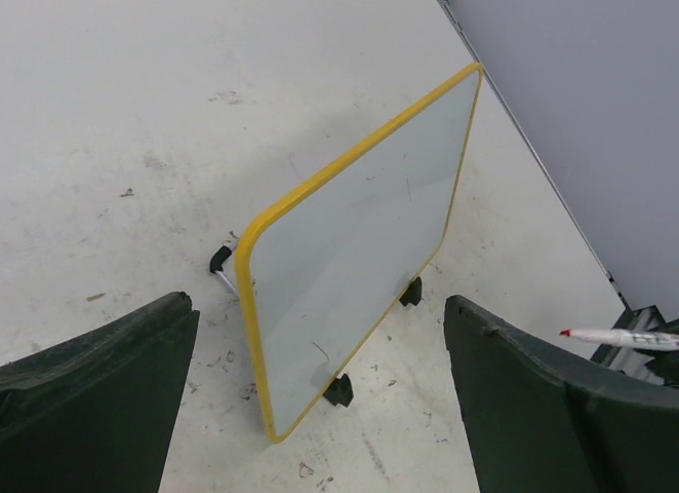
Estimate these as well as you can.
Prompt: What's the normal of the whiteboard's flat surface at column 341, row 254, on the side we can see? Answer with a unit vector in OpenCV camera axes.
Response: x=0.82, y=0.39, z=-0.41

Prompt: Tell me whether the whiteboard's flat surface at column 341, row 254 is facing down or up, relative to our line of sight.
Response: down

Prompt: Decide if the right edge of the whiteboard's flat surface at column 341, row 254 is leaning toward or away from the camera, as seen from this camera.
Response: away

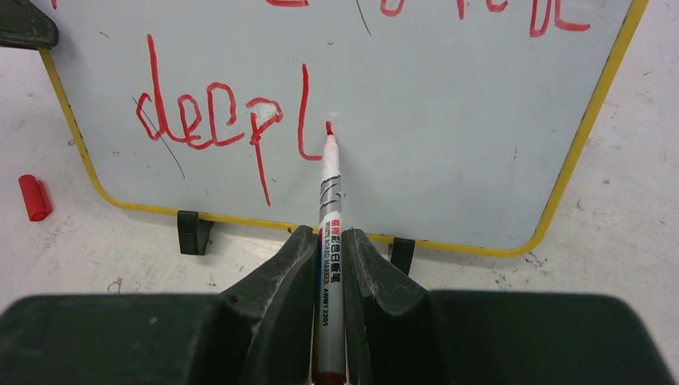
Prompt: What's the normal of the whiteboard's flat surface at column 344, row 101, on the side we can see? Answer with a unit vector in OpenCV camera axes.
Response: x=-0.16, y=0.50, z=-0.85

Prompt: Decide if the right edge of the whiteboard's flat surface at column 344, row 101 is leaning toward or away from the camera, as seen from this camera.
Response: toward

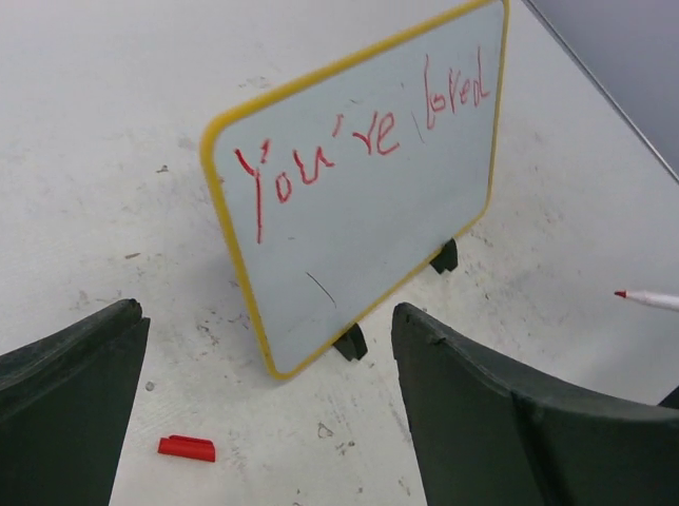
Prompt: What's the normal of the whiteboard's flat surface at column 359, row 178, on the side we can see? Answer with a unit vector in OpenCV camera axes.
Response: x=0.72, y=0.36, z=-0.59

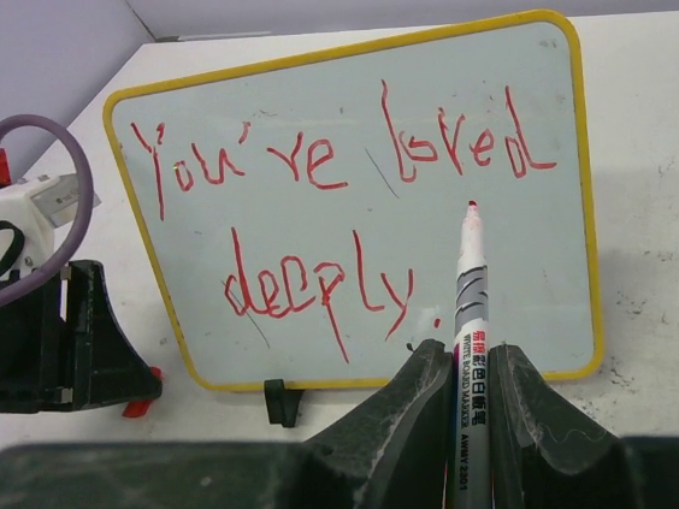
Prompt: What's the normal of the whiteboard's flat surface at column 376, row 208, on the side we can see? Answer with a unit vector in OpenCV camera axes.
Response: x=-0.42, y=0.26, z=-0.87

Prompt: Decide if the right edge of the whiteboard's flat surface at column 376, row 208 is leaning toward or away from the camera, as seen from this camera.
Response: toward

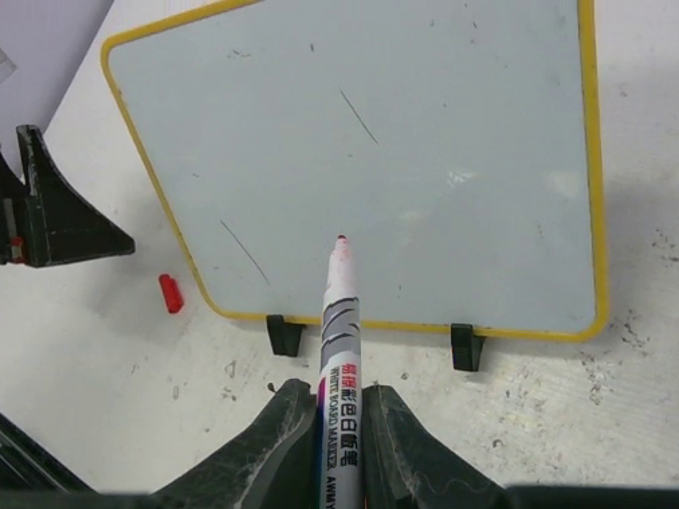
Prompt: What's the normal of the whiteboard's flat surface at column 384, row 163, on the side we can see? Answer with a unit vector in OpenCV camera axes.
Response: x=-0.47, y=0.49, z=-0.74

